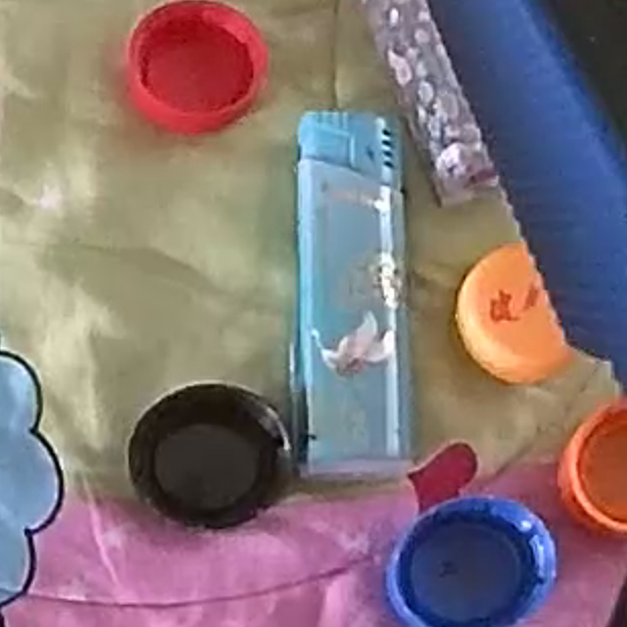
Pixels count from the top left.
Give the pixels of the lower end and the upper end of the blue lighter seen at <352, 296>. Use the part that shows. <354, 481> and <346, 108>
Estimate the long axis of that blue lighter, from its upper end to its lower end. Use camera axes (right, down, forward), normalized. x=0.02, y=0.94, z=-0.33
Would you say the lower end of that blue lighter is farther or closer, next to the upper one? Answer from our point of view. Closer.
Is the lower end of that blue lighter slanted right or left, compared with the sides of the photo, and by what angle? 1° right.
